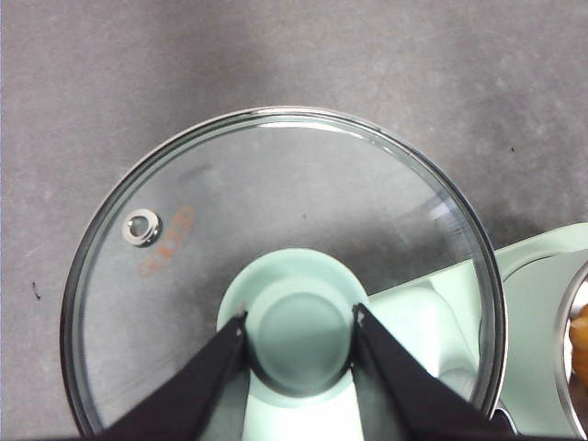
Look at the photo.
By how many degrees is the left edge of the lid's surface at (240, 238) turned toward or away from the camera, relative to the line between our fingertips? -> 8° toward
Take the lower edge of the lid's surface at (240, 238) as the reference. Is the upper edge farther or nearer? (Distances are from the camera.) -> Farther
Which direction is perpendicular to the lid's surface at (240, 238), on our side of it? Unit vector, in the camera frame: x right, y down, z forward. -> x=0.12, y=-0.19, z=-0.97
